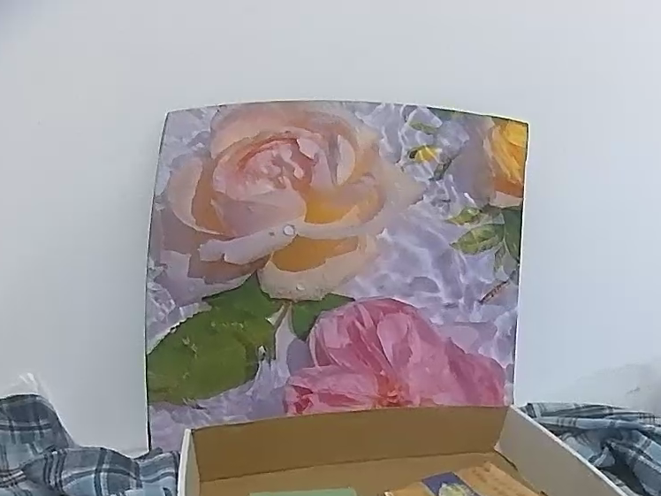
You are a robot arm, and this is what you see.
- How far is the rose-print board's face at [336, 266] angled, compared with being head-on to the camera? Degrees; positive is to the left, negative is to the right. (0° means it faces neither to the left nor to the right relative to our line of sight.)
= -6
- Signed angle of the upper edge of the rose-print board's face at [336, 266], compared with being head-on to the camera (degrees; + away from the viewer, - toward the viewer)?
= 10
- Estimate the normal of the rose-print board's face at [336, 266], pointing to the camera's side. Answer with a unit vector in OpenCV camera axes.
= [0.09, -0.21, -0.97]
